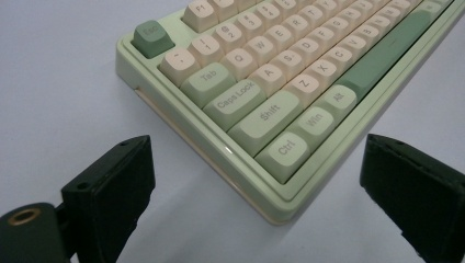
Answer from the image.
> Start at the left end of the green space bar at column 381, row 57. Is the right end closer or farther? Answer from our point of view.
farther
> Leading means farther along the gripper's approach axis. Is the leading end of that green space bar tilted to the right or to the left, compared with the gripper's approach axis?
right
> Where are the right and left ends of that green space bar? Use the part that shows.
column 427, row 12 and column 345, row 93
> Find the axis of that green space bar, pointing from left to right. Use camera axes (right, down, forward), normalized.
(0.71, -0.57, 0.41)
